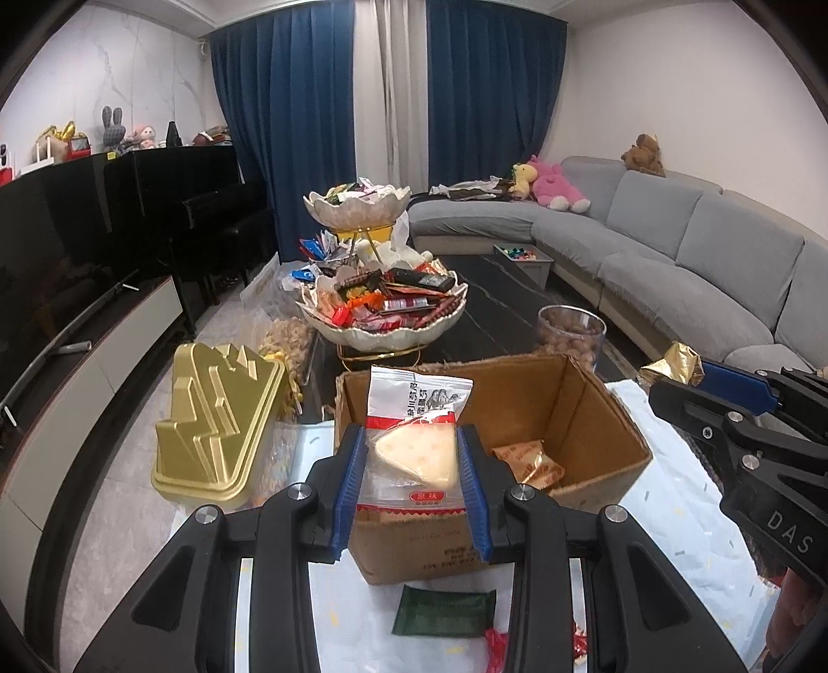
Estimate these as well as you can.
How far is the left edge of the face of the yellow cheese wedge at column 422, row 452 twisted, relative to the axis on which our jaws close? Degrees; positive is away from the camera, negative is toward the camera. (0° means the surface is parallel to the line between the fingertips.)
2

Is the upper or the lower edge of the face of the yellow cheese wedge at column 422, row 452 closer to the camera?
Lower.

